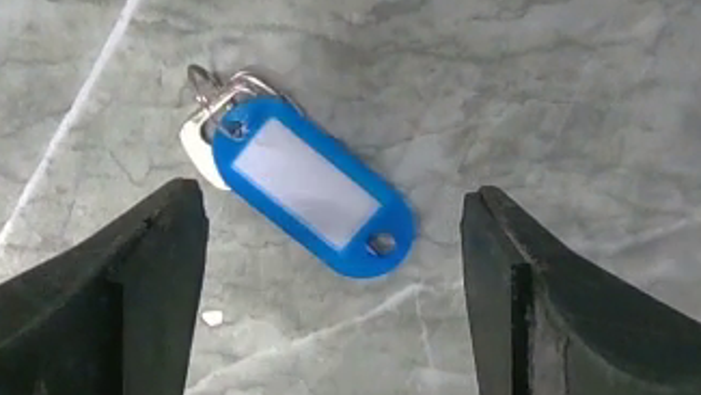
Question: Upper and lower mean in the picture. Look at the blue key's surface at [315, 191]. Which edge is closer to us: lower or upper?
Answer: upper

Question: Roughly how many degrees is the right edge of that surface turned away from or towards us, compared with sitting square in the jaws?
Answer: 2 degrees away

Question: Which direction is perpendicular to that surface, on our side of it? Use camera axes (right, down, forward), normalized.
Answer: (0.01, 0.26, -0.96)

